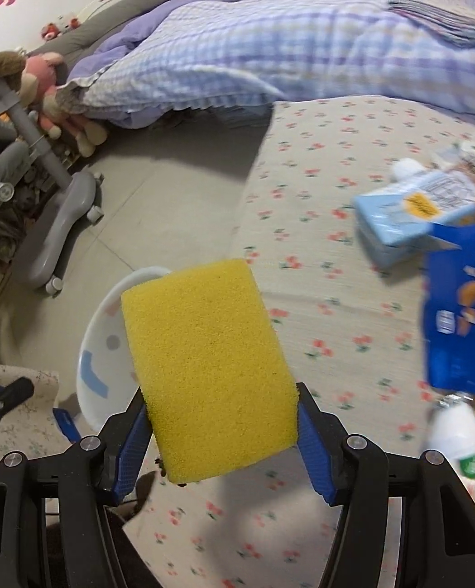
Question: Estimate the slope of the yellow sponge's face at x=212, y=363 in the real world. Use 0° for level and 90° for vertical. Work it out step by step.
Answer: Normal (right, down, forward): x=0.09, y=-0.39, z=-0.92
Up: x=-0.39, y=-0.41, z=-0.82
Result: 28 deg

